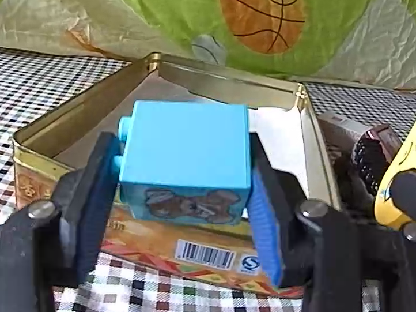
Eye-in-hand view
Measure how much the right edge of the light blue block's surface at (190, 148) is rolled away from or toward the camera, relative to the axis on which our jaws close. Toward by 3°
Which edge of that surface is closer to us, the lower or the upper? Lower
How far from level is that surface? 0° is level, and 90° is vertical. 32°
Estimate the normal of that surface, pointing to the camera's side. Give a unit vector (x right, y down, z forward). [0.03, -0.50, -0.86]
